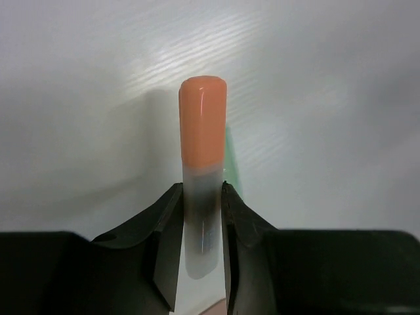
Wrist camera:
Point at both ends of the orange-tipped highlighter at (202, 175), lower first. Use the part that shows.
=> (202, 278) and (202, 76)
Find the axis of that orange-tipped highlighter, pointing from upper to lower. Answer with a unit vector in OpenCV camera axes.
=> [-0.01, 0.92, 0.39]
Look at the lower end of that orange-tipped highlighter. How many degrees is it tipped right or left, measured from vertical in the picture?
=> 0°
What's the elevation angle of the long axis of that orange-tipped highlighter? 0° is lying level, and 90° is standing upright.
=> 8°
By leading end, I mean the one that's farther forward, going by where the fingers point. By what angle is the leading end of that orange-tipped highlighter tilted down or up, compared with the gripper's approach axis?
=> Up by 63°
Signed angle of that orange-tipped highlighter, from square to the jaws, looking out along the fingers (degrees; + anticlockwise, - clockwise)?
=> -2
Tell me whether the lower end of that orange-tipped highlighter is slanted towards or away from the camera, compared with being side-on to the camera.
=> Away
